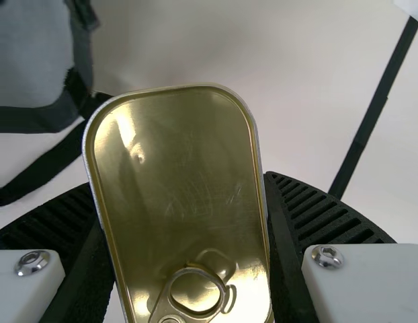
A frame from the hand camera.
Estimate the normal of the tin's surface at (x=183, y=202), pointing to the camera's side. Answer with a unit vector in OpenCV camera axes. (0.09, 0.08, -0.99)
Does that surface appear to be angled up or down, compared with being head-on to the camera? Down
